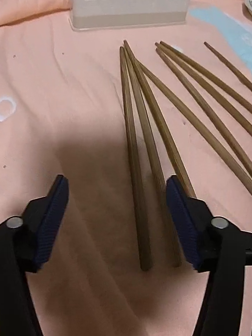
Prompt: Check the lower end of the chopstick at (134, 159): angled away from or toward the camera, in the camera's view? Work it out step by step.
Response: Ends: lower (146, 270); upper (120, 47)
Axis, upper to lower (right, down, forward): x=0.08, y=0.90, z=-0.44
Result: Toward

